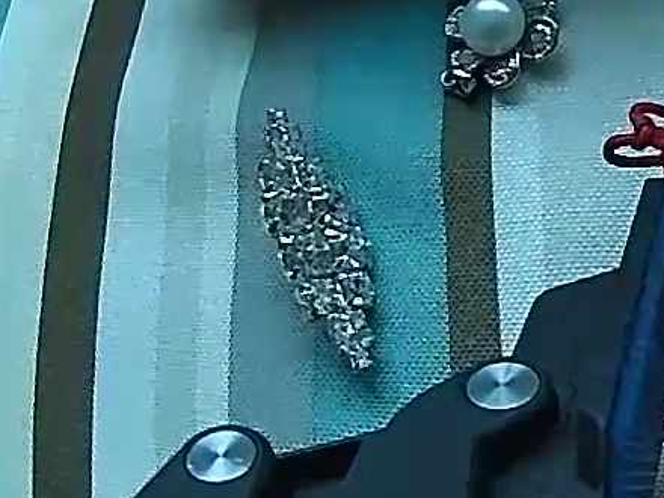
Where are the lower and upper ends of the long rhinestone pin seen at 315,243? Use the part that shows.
367,373 and 270,110

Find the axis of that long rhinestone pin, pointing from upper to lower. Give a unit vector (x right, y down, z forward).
x=0.32, y=0.88, z=-0.35

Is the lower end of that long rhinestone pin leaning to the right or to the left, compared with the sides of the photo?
Right.

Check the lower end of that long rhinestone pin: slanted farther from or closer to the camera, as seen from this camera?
Closer.

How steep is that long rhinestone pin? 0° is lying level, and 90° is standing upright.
6°.

